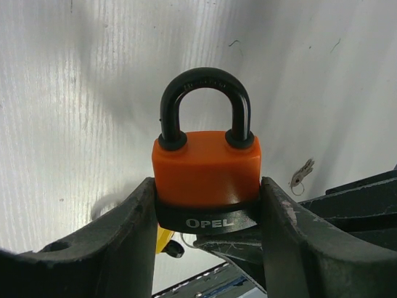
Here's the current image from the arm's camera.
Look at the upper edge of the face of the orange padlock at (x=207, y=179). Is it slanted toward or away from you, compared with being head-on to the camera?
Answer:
Toward.
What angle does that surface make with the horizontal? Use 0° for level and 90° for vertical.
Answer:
33°.
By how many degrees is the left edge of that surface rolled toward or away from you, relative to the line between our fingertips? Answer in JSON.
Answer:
{"direction": "toward", "degrees": 1}
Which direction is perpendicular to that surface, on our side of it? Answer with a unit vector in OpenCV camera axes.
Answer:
(-0.02, 0.48, -0.88)
